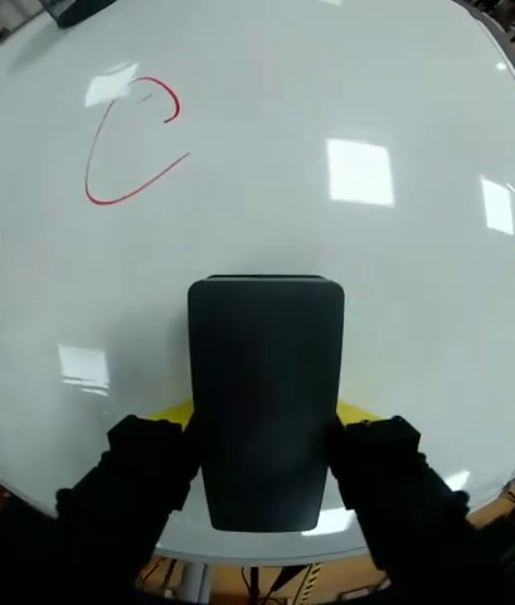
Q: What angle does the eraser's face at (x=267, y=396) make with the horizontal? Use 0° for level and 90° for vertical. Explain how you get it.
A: Normal (right, down, forward): [-0.01, 0.06, -1.00]
Up: [0.00, 0.10, -0.99]
Result: 3 degrees
